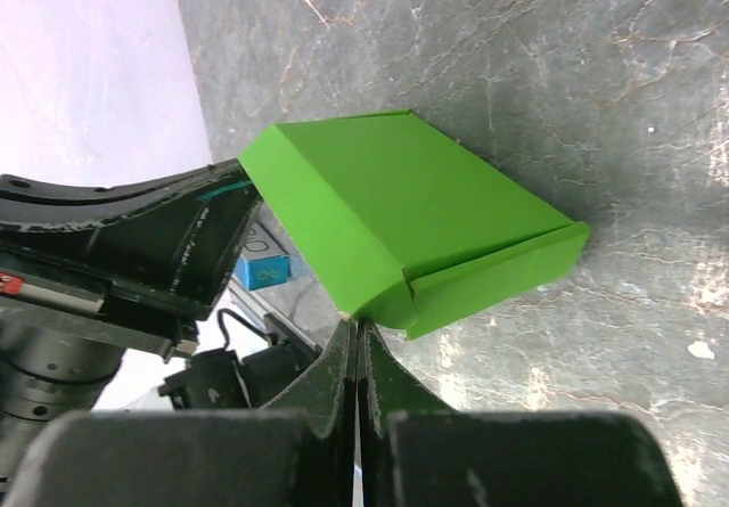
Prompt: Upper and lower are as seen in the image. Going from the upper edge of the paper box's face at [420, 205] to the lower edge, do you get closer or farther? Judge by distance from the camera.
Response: Closer

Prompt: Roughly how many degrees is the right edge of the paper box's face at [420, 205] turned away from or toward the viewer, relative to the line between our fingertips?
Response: 8 degrees away from the viewer

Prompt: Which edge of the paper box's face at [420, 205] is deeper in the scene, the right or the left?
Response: The right edge

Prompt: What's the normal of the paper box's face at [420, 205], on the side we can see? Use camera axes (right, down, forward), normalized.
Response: x=0.14, y=-0.80, z=-0.59

